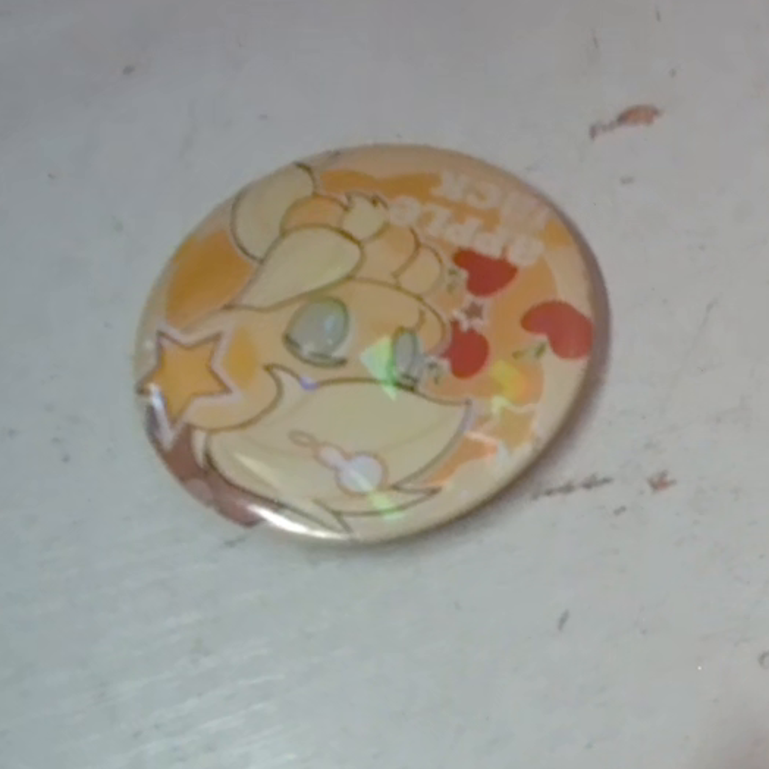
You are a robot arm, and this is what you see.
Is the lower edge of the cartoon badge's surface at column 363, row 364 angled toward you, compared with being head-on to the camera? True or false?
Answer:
true
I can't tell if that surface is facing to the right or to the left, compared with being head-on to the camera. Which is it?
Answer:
left
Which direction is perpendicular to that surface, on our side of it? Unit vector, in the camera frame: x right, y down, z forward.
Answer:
x=-0.30, y=-0.53, z=-0.79
